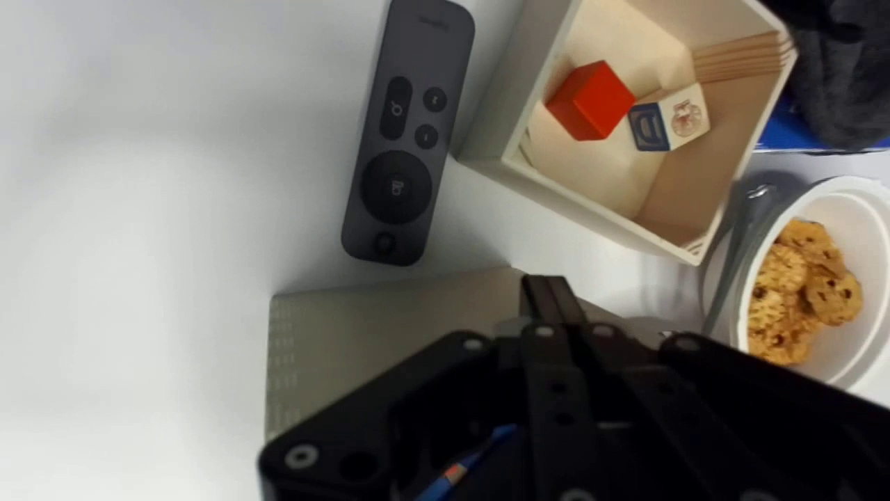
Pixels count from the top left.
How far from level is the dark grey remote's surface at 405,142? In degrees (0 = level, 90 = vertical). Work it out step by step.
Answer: Normal (right, down, forward): [0.27, 0.16, -0.95]
Up: [0.30, 0.18, -0.94]
Result: 2 degrees
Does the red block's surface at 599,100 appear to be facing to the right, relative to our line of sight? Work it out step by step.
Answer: Normal (right, down, forward): [0.27, 0.19, -0.94]
Result: yes
